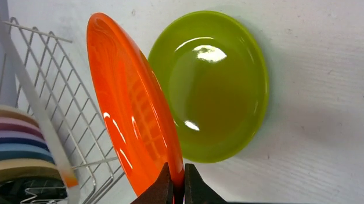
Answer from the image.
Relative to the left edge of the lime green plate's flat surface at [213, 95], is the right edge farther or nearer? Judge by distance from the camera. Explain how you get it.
Normal (right, down, forward): [-0.63, 0.08, -0.77]
Result: nearer

